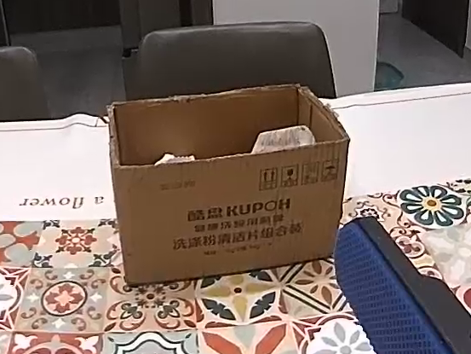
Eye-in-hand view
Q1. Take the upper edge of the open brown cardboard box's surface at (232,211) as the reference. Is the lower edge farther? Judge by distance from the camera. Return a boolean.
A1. true

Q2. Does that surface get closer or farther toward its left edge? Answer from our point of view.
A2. closer

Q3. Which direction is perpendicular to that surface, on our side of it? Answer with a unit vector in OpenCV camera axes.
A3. (0.21, 0.54, -0.82)

